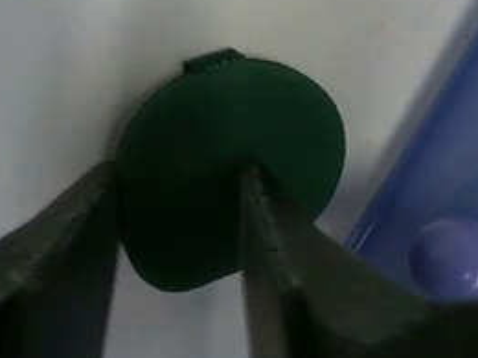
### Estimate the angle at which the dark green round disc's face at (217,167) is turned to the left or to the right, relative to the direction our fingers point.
to the right by 15°

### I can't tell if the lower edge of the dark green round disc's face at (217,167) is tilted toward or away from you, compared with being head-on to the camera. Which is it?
away from me

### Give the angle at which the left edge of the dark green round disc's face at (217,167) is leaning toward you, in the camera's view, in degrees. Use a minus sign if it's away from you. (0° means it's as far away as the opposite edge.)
16

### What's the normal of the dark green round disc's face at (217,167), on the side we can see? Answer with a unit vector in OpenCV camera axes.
x=0.26, y=0.53, z=-0.81

